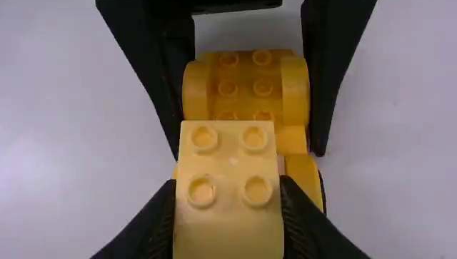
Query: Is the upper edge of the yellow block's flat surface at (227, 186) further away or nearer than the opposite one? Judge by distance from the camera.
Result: further away
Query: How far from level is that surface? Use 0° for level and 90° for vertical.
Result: 8 degrees
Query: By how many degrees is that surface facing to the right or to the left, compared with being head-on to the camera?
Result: 0 degrees
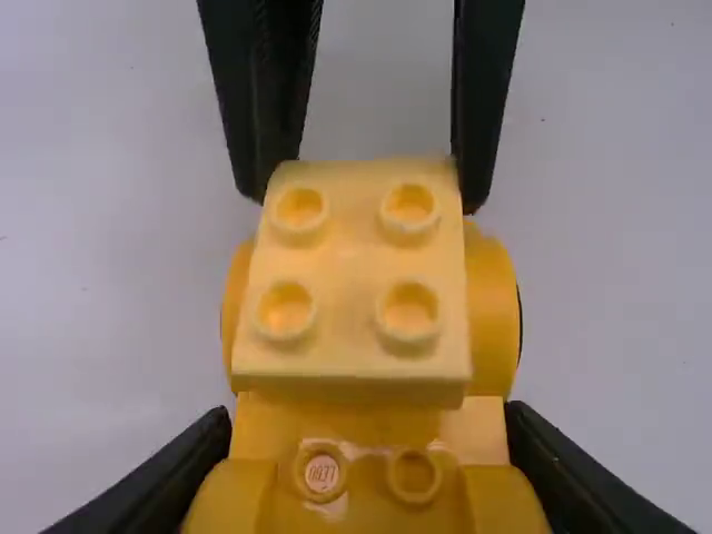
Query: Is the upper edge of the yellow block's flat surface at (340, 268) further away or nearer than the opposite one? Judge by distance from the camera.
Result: further away
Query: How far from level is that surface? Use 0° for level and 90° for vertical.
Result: 12 degrees
